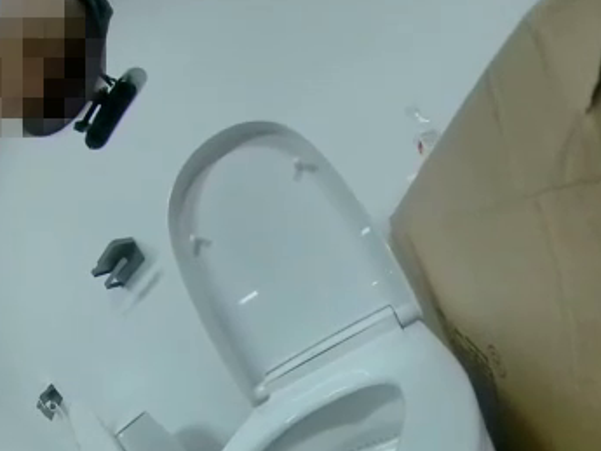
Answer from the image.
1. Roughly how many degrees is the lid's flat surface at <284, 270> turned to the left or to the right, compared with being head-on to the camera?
19 degrees left
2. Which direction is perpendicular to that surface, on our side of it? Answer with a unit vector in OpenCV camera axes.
(-0.28, -0.26, -0.93)
